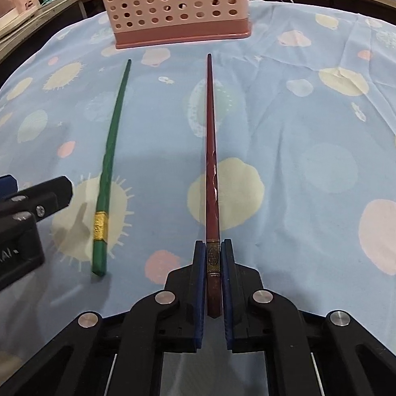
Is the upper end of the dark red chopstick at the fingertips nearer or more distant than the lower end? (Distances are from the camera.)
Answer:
more distant
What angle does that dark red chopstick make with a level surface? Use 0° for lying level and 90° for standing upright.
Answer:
3 degrees
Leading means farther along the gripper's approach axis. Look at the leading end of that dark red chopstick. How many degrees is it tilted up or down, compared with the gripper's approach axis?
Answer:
up by 41 degrees
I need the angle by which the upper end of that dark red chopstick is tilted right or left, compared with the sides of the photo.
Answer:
left by 1 degree
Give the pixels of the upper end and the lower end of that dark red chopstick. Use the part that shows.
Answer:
209,54 and 215,317
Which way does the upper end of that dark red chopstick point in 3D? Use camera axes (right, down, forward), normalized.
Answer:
x=0.01, y=-0.85, z=0.53
